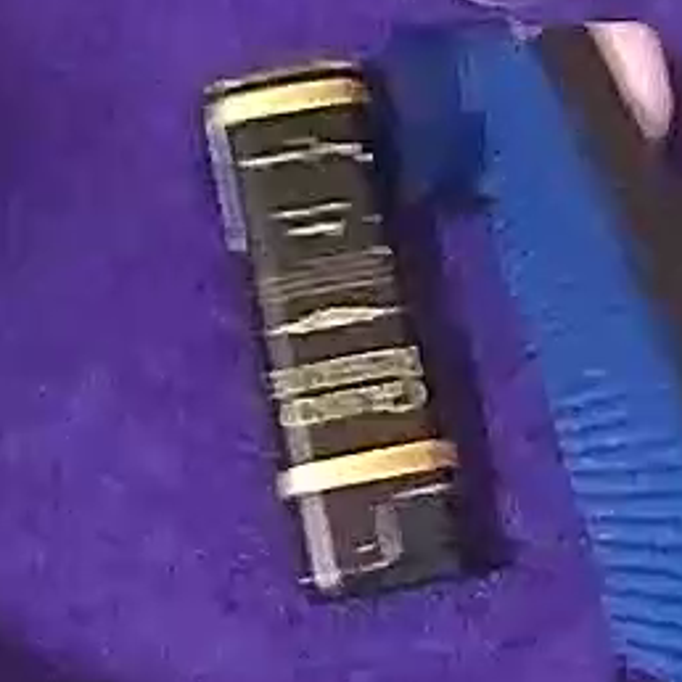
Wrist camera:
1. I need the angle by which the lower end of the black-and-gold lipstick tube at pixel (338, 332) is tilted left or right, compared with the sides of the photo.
13 degrees right.
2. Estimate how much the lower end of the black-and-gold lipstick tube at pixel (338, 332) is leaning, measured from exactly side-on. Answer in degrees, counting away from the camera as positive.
-14
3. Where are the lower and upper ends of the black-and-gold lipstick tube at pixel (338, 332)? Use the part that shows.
(397, 594) and (279, 69)
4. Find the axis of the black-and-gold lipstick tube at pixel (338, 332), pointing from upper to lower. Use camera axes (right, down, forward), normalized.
(0.22, 0.95, -0.22)
